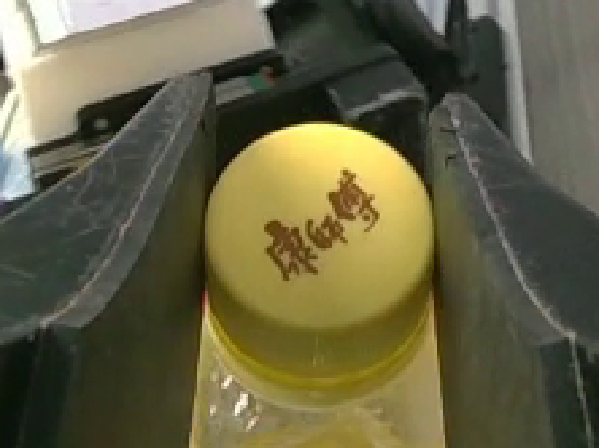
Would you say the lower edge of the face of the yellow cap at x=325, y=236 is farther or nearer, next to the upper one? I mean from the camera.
nearer
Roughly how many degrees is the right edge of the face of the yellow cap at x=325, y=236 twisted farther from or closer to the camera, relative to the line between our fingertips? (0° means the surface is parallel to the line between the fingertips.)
farther by 2 deg
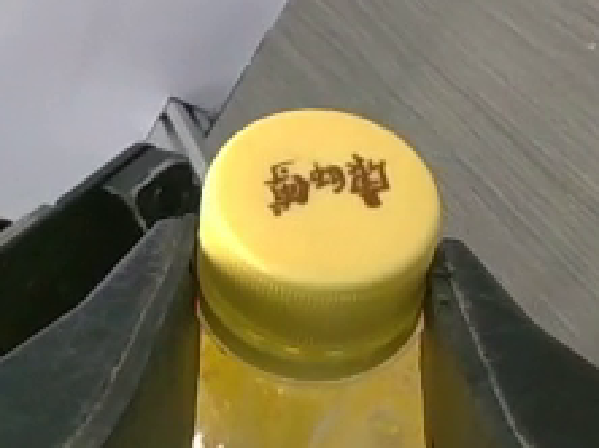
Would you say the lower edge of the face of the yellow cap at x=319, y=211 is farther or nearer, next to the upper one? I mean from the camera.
nearer
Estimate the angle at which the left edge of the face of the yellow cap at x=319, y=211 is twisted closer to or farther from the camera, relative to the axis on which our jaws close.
closer by 5 deg
